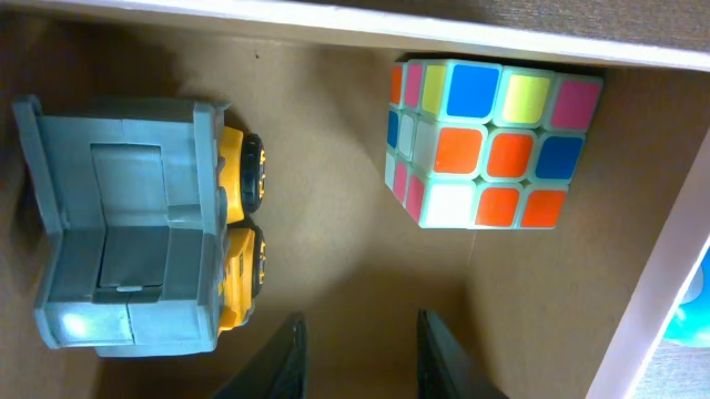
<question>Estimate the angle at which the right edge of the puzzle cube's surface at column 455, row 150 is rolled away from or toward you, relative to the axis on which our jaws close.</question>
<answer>8 degrees away from me.</answer>
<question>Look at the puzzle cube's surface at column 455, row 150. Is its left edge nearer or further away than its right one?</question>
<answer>Nearer.</answer>
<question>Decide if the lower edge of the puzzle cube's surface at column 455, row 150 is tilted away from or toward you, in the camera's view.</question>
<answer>Away from me.</answer>
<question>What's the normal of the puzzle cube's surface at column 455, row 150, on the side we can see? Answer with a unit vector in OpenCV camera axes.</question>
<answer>(0.14, 0.37, -0.92)</answer>
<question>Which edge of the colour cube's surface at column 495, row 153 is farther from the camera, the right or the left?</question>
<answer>The right edge.</answer>
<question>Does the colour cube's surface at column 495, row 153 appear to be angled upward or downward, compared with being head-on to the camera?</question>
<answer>Downward.</answer>
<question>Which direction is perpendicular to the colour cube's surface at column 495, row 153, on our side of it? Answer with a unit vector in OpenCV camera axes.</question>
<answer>(0.13, 0.38, -0.92)</answer>
